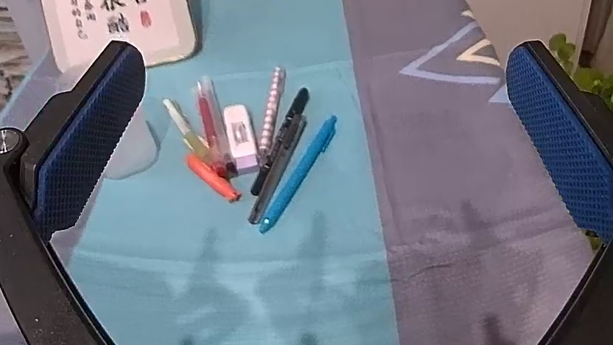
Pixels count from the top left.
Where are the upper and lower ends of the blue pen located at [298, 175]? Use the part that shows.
[335, 116] and [260, 232]
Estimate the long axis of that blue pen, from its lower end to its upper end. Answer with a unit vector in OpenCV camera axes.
(0.44, -0.74, 0.50)
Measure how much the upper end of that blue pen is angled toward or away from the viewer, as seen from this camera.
Away from the viewer by 30°
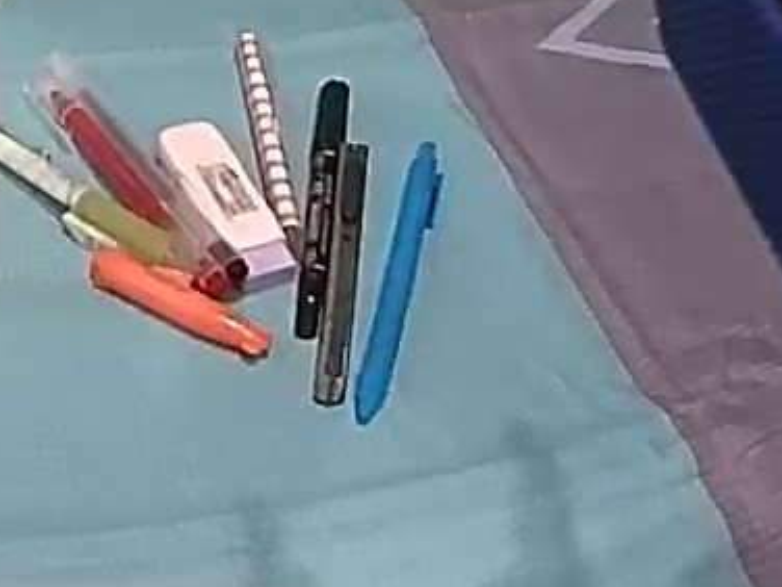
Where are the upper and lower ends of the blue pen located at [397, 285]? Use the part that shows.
[431, 142] and [360, 425]
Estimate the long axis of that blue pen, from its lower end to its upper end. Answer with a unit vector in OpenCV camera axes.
(0.16, -0.72, 0.68)
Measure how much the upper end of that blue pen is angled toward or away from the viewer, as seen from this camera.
Away from the viewer by 44°
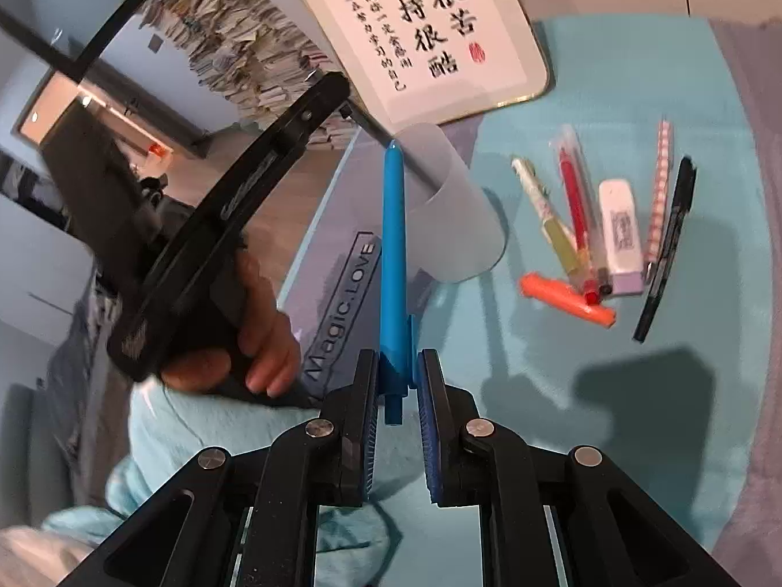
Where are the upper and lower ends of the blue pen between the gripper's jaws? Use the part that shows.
[393, 141] and [396, 424]
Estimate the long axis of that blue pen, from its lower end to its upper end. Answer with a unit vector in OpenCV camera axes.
(0.00, -0.84, 0.54)
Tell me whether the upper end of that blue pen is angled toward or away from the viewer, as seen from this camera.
Away from the viewer
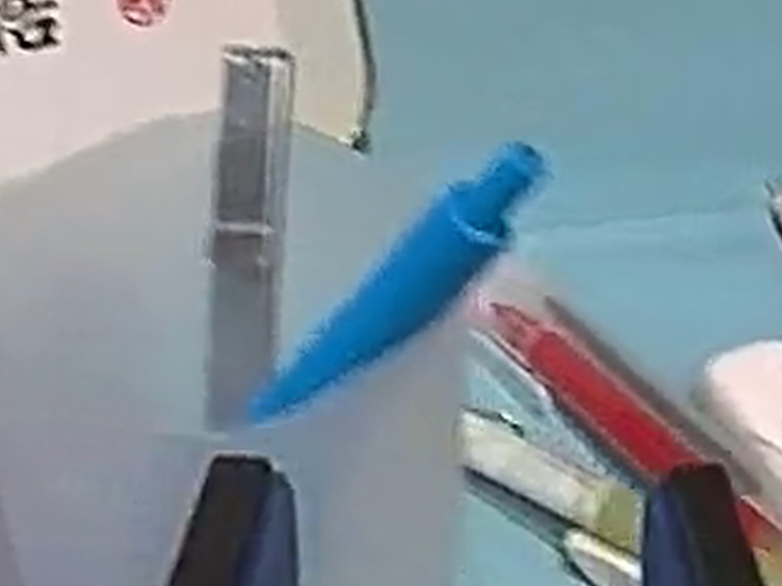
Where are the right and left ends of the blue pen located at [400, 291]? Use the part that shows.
[542, 157] and [258, 425]
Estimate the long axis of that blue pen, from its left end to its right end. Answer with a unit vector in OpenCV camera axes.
(0.62, -0.59, -0.51)
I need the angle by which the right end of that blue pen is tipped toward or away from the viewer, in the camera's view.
Toward the viewer by 31°
